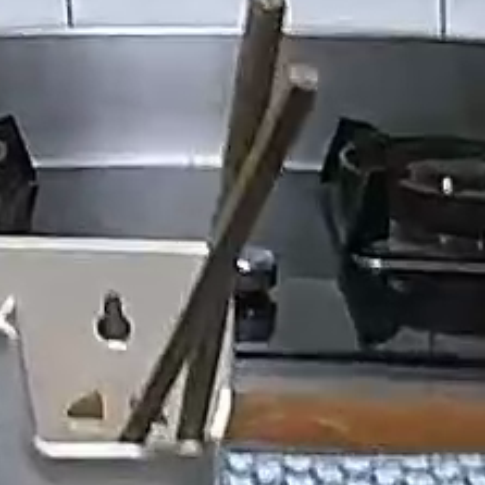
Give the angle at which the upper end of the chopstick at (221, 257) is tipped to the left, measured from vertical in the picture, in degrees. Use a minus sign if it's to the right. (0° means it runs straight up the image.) -24
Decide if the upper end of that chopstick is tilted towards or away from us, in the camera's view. towards us
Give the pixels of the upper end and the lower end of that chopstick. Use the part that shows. (305, 68) and (135, 446)
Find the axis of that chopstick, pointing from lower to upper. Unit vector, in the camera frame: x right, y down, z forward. x=0.32, y=-0.67, z=-0.67
